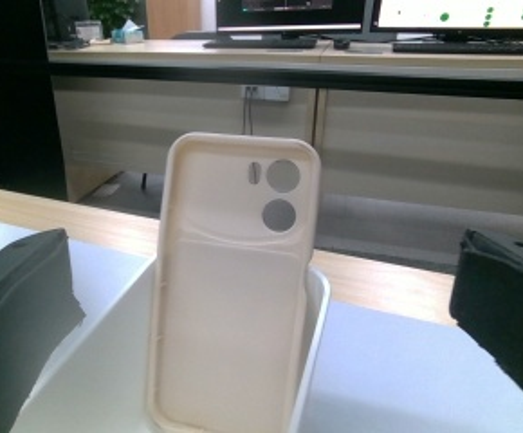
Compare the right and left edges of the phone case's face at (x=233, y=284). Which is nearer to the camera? The right edge.
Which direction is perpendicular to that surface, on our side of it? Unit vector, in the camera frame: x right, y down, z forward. [-0.12, 0.01, -0.99]
